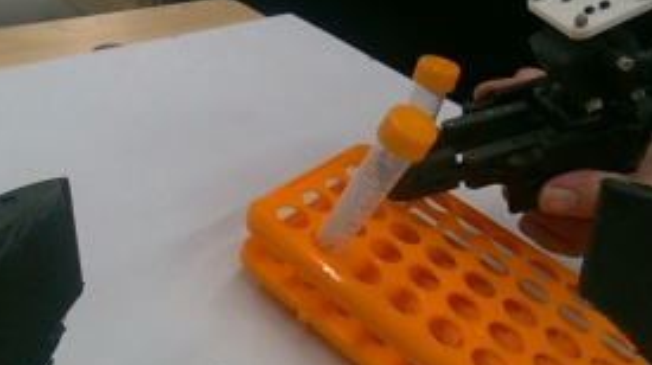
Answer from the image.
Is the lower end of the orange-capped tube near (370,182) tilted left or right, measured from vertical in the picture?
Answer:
left
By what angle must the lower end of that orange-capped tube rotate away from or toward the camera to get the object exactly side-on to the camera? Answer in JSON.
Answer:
{"turn": "toward", "degrees": 42}
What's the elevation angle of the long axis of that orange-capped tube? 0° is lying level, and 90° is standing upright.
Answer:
78°
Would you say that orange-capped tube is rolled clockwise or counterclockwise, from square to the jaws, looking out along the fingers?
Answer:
clockwise
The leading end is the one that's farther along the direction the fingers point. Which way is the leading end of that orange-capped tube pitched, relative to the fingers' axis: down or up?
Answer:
down
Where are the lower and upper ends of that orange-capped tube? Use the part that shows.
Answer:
(322,251) and (420,111)
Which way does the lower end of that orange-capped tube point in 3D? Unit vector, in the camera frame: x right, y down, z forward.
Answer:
(-0.37, 0.62, 0.69)
